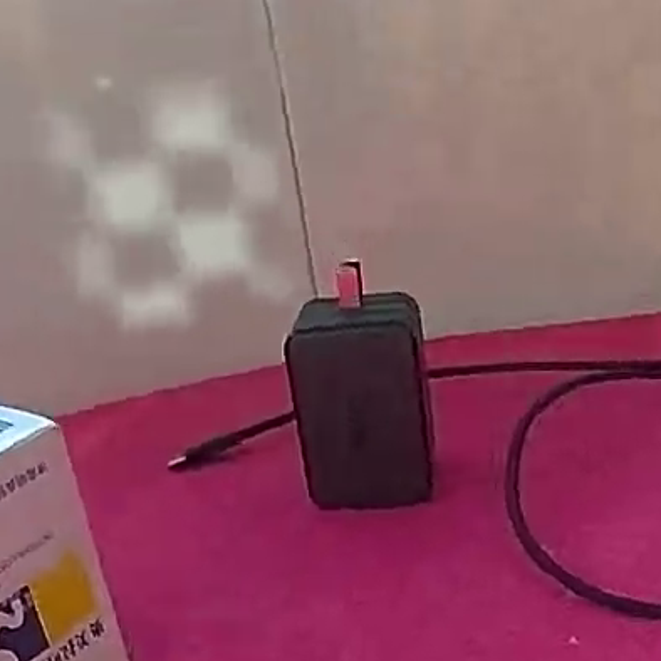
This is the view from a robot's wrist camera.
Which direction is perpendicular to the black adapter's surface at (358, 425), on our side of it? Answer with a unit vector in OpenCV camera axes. [-0.11, 0.28, -0.95]
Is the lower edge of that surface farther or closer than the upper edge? Farther.
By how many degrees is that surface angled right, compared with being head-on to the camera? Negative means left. -5
